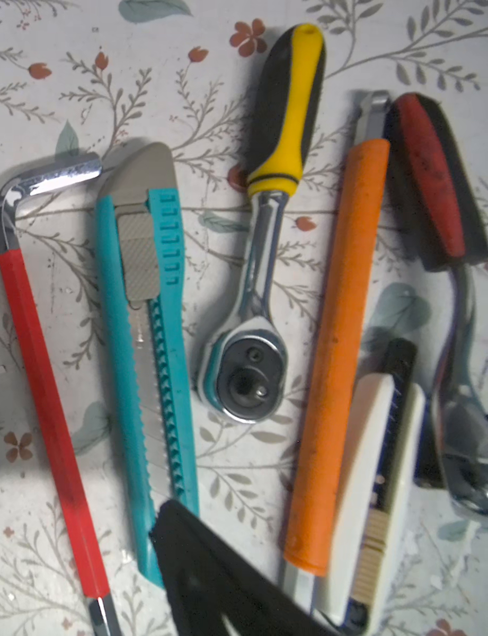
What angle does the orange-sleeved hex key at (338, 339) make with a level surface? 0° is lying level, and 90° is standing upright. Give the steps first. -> Ends: upper (381, 90); lower (299, 570)
Axis, lower to upper (right, down, forward): x=0.16, y=-0.97, z=0.20
Up: x=0.56, y=-0.09, z=-0.83
Result: 0°
